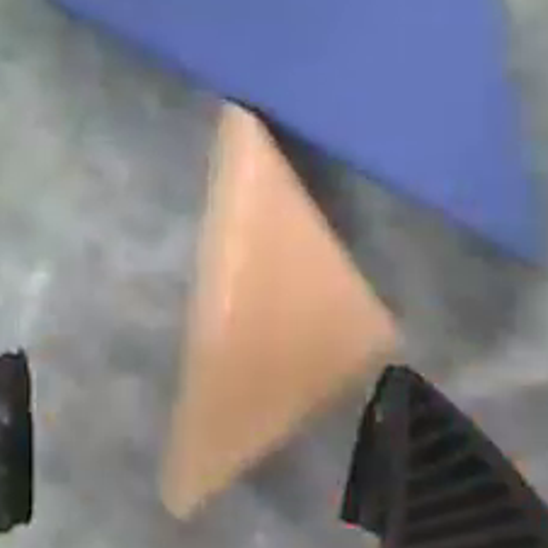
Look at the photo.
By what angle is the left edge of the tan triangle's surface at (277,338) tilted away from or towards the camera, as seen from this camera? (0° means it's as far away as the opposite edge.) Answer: 13 degrees towards the camera
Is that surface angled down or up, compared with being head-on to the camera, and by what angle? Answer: 18 degrees down
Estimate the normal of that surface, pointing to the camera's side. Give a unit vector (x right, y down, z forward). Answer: (0.21, 0.25, -0.95)
